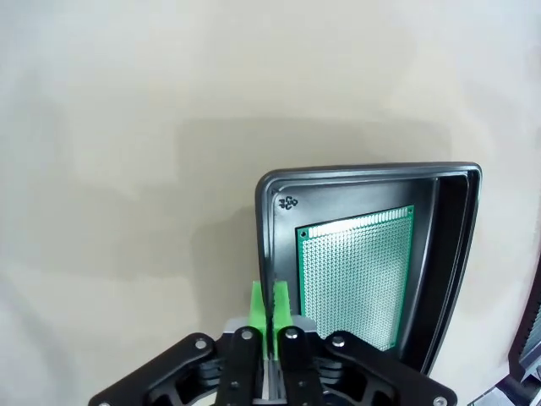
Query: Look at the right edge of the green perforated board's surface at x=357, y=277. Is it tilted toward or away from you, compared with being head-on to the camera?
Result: Away
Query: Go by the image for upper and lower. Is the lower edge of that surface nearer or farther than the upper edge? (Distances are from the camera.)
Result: Farther
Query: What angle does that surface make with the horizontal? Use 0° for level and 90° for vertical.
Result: 1 degree
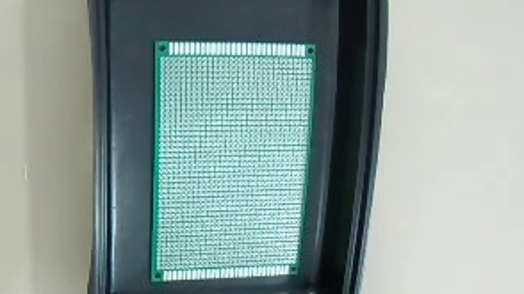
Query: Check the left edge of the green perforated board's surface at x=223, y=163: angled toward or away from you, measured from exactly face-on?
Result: Toward
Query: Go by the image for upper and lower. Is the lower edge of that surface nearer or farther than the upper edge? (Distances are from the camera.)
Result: Farther
